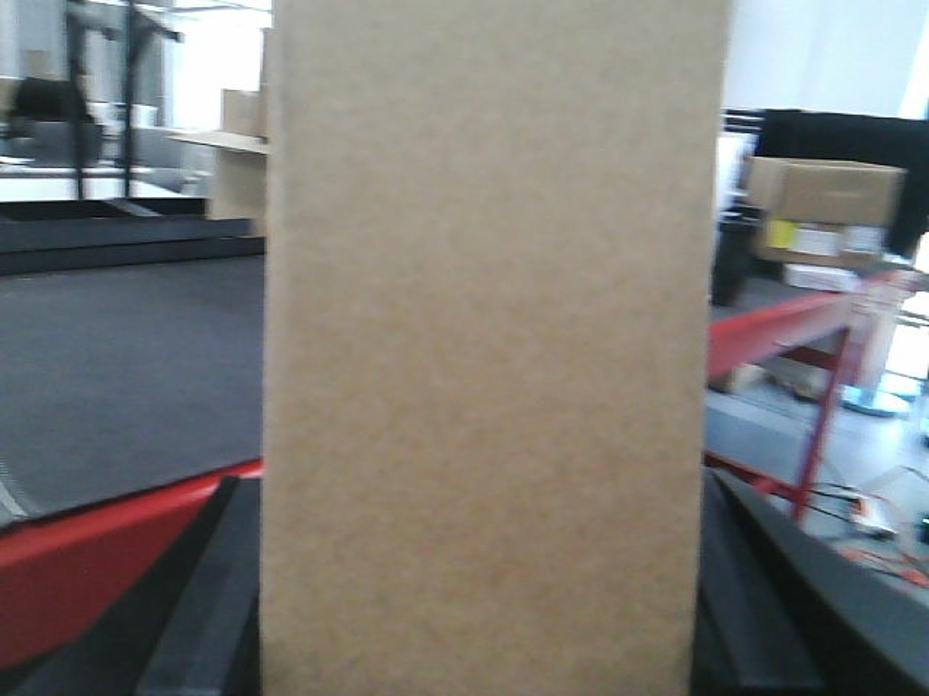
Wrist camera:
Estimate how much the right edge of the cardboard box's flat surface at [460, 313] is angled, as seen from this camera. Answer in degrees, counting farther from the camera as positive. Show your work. Normal (right, down, forward): x=0.07, y=0.13, z=-0.99
Result: 4
